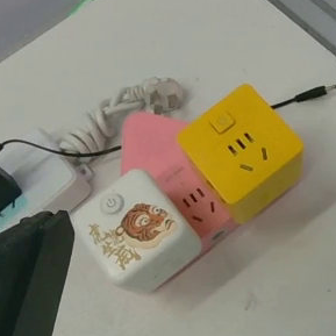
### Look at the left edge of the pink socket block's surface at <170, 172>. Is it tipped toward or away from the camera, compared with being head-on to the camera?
Away from the camera

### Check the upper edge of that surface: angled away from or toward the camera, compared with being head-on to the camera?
Away from the camera

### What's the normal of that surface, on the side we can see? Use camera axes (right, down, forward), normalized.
[-0.25, -0.35, -0.90]

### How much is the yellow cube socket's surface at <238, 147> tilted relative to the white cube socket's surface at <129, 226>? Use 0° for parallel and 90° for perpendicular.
1°

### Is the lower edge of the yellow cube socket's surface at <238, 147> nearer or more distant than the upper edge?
Nearer

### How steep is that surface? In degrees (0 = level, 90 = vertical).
13°

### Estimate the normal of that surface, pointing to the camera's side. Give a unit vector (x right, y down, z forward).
[-0.22, -0.33, -0.92]

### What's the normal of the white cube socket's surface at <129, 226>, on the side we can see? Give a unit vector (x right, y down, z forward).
[-0.22, -0.34, -0.91]

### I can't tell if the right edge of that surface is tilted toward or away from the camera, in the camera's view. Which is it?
Toward the camera

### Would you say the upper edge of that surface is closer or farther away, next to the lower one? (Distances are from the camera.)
Farther away

